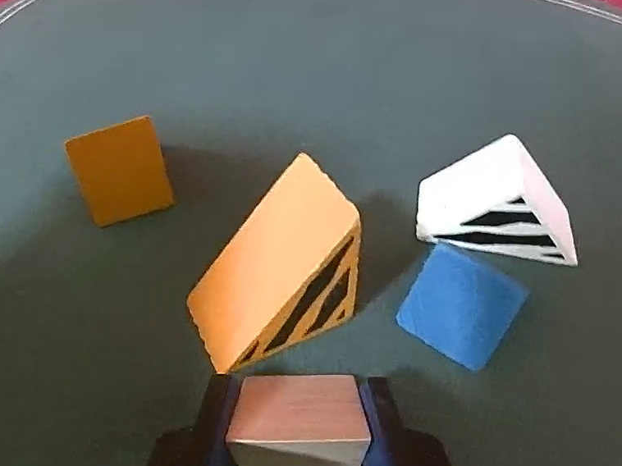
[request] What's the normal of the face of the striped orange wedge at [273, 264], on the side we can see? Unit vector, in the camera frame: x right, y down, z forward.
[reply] (-0.62, -0.26, -0.74)
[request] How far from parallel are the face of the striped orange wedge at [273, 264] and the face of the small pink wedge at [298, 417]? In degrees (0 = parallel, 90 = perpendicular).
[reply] 61 degrees
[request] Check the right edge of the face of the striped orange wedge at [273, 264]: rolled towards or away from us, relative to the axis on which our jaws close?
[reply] towards
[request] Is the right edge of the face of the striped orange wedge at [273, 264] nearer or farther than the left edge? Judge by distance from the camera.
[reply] nearer
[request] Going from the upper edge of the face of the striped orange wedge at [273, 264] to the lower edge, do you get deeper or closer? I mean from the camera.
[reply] closer
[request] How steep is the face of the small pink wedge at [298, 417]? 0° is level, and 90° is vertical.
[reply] 26 degrees
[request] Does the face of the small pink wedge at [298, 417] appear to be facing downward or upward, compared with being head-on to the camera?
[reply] up
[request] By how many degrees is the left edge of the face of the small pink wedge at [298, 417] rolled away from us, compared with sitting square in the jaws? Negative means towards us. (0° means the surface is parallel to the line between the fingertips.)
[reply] 0
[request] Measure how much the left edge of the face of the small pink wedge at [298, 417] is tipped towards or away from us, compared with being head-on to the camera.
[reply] 0 degrees
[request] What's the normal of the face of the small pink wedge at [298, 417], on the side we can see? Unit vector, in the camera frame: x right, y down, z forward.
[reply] (0.01, -0.94, -0.35)
